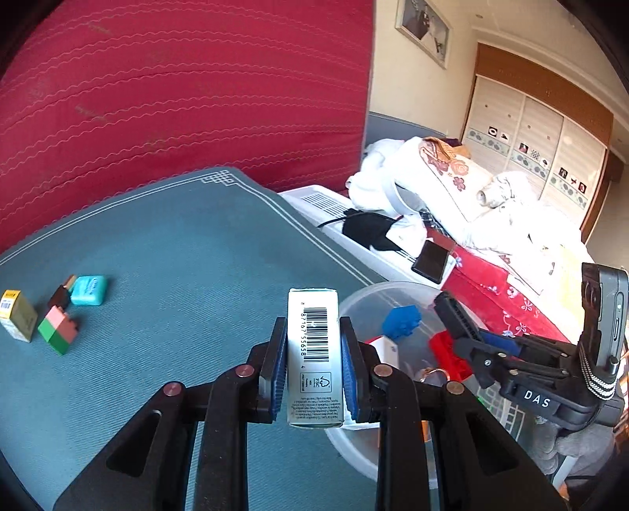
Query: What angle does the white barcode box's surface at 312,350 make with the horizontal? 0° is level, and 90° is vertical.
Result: 20 degrees.
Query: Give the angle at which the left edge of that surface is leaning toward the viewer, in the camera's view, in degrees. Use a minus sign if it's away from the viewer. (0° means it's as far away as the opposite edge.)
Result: 0
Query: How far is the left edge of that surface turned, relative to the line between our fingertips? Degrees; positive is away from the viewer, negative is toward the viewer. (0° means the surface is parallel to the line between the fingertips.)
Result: 1
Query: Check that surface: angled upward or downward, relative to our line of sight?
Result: Up.
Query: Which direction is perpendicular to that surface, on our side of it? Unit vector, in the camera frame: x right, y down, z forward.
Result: [0.01, -0.53, -0.85]
